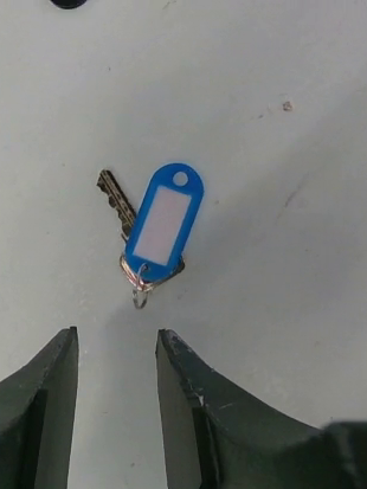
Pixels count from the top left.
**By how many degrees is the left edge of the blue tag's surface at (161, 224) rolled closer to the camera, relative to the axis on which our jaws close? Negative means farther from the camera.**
-7

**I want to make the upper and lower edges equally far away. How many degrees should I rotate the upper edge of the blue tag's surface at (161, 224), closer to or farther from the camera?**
turn it closer to the camera by 11 degrees

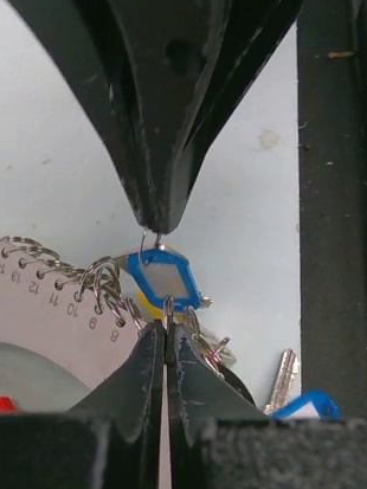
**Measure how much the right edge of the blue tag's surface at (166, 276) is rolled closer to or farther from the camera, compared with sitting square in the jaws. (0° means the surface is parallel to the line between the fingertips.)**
closer to the camera by 3 degrees

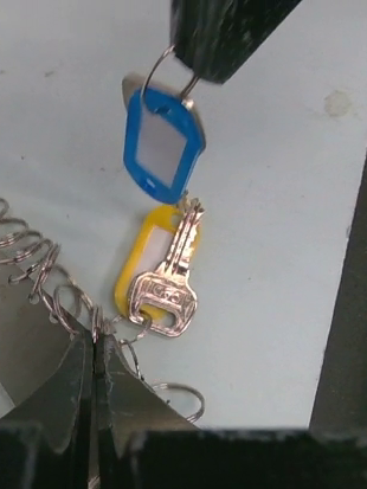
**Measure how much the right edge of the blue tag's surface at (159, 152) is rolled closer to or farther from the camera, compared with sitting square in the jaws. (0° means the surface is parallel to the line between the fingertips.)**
closer to the camera by 38 degrees

